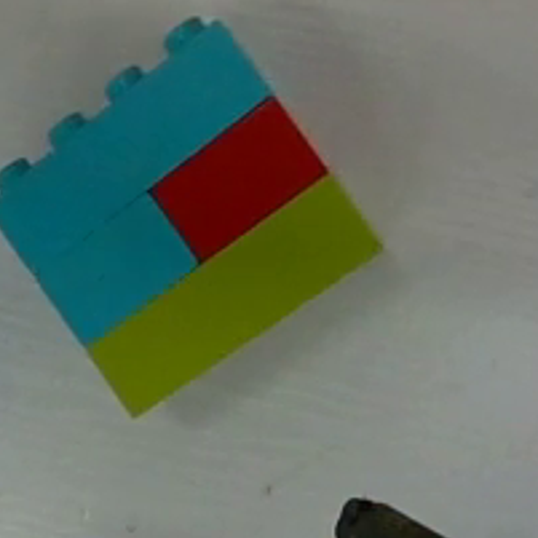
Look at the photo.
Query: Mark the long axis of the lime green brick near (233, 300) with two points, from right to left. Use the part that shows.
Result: (361, 215) and (110, 382)
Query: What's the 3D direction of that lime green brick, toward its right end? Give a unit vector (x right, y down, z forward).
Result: (0.83, -0.55, -0.10)
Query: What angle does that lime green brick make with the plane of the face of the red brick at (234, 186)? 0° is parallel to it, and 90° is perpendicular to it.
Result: 0 deg
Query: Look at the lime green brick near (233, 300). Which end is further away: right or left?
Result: left
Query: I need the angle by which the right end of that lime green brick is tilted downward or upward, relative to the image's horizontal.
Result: 34 deg up
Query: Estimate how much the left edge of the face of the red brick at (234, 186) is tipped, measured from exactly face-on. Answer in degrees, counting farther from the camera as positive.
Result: 6
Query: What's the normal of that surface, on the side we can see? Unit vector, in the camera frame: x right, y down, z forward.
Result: (-0.07, 0.06, -1.00)
